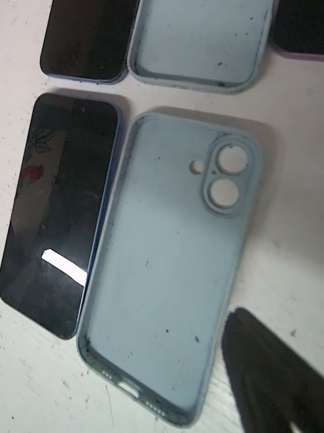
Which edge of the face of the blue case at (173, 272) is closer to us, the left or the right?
the right edge
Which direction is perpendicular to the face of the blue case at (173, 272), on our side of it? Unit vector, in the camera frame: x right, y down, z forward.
x=-0.25, y=0.06, z=-0.97
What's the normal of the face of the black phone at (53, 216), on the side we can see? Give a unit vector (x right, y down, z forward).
x=-0.26, y=0.08, z=-0.96
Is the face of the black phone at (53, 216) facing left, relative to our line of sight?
yes
